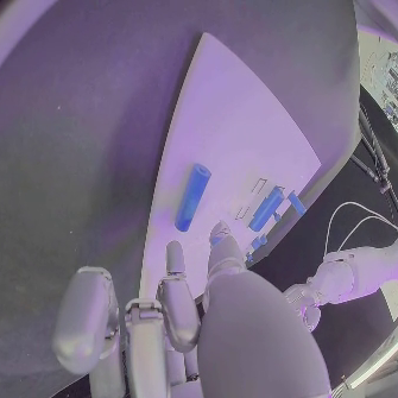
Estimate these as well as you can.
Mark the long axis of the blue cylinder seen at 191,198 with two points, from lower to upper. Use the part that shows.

179,230 and 203,166

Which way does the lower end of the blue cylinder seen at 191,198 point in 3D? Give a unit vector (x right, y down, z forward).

x=-0.39, y=0.78, z=0.49

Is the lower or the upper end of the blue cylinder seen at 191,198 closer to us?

the upper end

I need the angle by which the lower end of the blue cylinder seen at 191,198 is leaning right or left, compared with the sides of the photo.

21° left

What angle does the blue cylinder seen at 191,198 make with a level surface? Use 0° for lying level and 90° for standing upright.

1°

